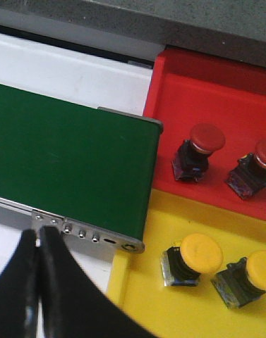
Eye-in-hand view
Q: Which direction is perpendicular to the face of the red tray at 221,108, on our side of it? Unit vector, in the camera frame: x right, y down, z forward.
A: (0.23, -0.53, -0.81)
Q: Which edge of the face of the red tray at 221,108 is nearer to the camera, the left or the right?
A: Left.
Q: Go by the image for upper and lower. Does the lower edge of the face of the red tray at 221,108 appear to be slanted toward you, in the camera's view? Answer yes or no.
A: Yes.
